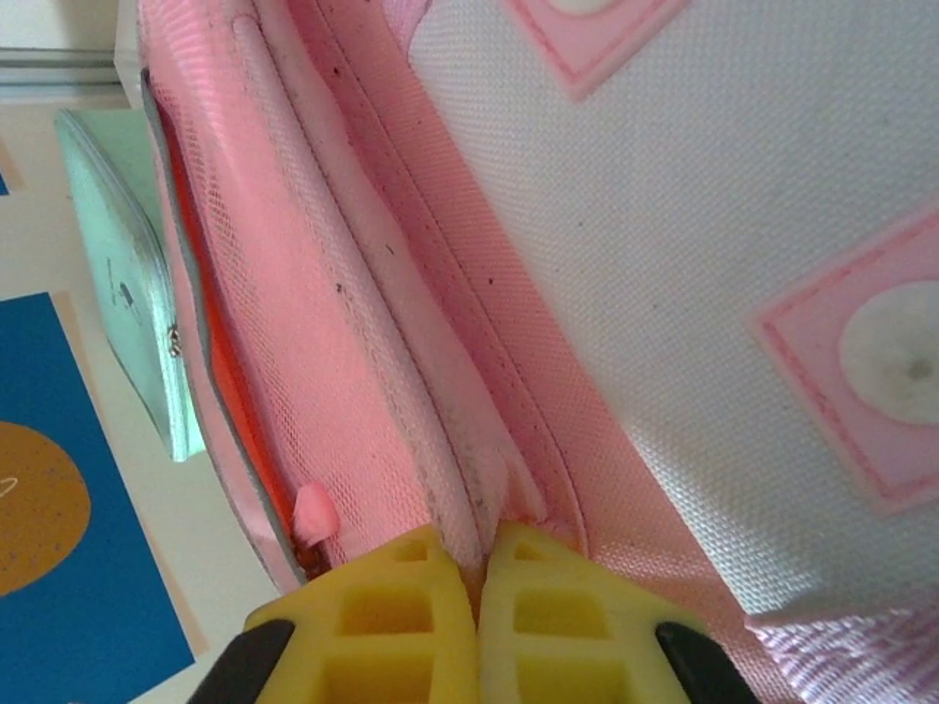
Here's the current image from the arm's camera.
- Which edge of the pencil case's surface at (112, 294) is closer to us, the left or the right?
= Right.
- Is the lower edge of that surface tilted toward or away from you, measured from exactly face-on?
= Away.
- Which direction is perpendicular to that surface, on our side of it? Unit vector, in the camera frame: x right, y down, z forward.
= (-0.74, 0.31, -0.60)
